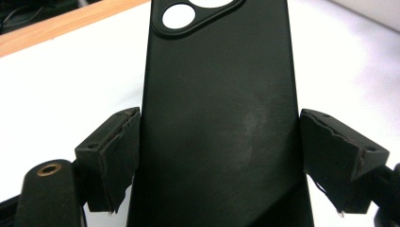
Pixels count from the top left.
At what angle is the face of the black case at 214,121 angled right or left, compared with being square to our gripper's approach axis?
Left by 8 deg

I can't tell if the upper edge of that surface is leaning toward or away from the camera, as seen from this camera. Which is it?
Away

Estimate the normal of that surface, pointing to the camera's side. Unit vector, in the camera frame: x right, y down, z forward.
[-0.11, -0.26, -0.96]

